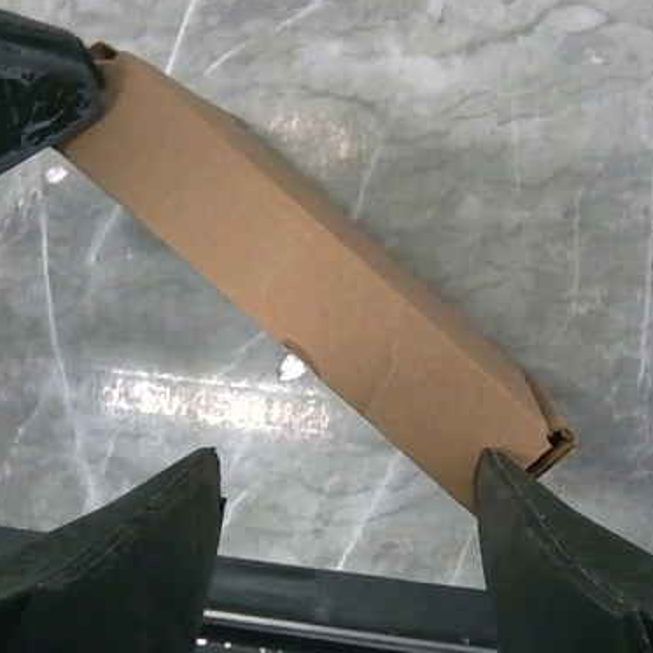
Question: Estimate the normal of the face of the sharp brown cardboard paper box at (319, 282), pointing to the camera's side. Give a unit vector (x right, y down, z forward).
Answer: (-0.09, -0.02, -1.00)

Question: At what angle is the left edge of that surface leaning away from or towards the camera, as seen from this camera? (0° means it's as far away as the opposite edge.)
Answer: 6 degrees away

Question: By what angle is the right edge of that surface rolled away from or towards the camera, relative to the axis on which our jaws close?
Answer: 1 degree towards

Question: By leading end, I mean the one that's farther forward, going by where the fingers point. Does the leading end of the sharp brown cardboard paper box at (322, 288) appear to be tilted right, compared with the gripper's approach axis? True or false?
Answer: False

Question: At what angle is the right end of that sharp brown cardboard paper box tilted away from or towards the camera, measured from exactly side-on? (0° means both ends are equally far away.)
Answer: 6 degrees towards

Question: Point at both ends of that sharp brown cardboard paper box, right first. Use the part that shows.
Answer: (544, 476) and (74, 78)

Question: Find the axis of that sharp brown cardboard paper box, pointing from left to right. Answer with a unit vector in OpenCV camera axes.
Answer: (0.76, 0.64, -0.05)

